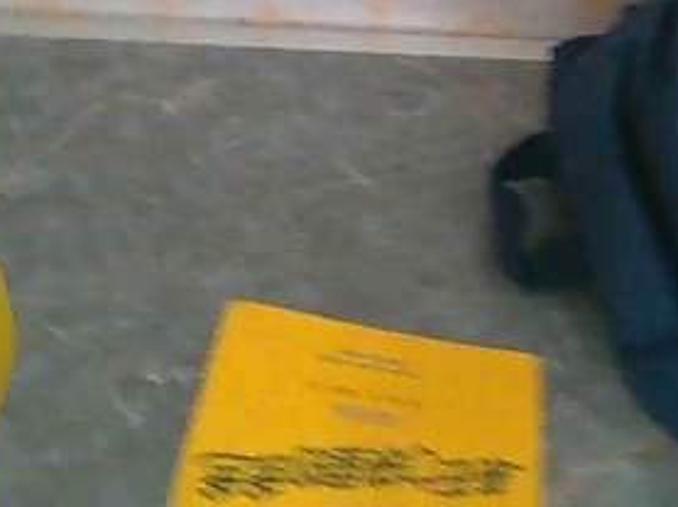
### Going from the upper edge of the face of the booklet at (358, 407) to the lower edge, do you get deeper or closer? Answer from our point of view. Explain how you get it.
Normal (right, down, forward): (0.13, -0.57, -0.81)
Result: closer

